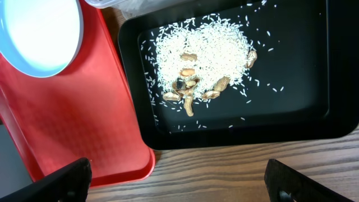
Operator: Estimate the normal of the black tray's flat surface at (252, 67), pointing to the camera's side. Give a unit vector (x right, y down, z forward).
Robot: [-0.22, 0.24, -0.95]
